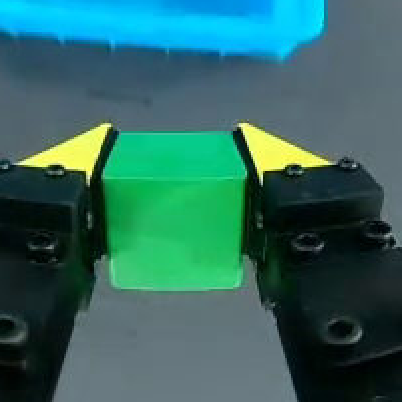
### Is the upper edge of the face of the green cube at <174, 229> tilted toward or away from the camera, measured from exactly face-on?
toward

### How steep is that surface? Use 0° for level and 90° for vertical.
18°

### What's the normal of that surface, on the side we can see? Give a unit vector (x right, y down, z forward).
x=0.05, y=0.42, z=-0.91

